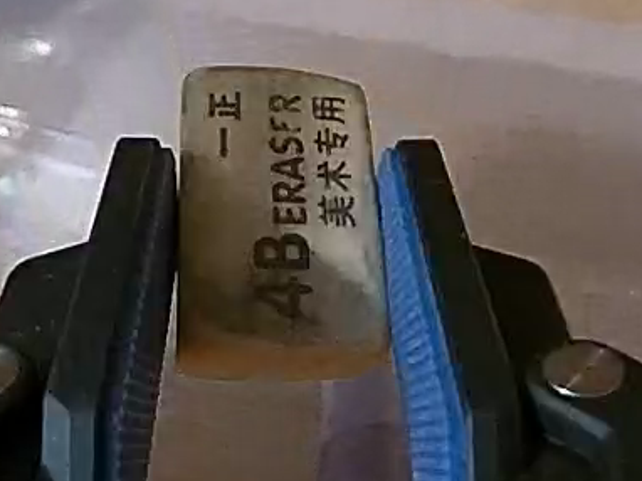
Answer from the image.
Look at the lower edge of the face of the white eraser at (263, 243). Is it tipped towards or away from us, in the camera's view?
towards us
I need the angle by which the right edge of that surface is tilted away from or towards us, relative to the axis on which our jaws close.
away from us by 6 degrees
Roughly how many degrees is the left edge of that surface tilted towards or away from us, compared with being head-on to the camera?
towards us by 7 degrees
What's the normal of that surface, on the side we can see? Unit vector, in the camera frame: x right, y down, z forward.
[0.15, -0.48, -0.86]
